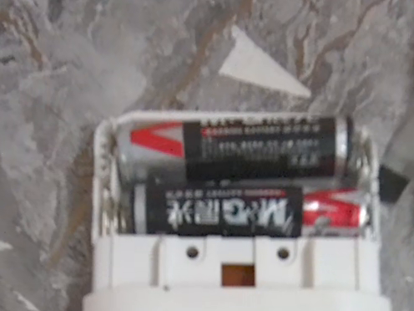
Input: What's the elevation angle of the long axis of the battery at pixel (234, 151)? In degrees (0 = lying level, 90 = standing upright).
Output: 2°
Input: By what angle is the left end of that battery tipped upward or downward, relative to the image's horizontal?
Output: 3° down
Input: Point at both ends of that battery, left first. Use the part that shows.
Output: (117, 156) and (350, 146)
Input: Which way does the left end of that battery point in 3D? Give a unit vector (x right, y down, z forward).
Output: x=-1.00, y=0.05, z=0.03
